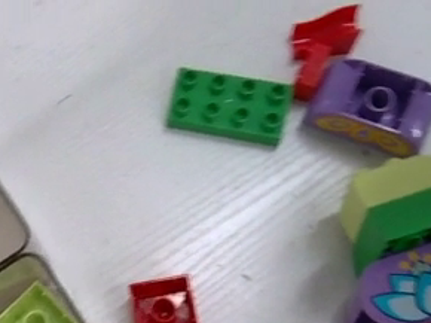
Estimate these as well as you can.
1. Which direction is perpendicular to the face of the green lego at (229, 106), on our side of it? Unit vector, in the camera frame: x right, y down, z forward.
[0.07, -0.41, -0.91]
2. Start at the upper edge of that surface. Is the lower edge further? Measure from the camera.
no
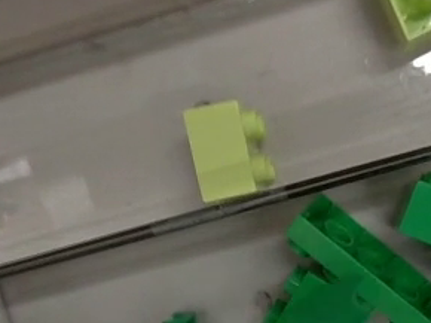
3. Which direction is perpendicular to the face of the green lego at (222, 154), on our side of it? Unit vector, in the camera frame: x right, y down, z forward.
[-0.20, -0.06, -0.98]
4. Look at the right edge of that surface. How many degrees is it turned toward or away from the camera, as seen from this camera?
toward the camera by 11 deg
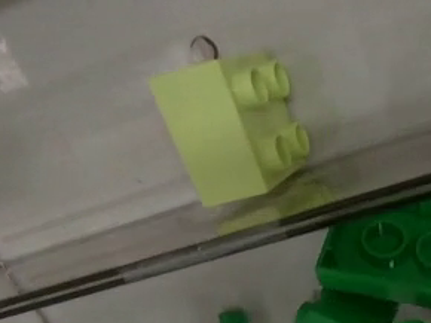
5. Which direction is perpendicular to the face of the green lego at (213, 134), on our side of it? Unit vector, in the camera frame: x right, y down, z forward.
[-0.42, 0.19, -0.89]
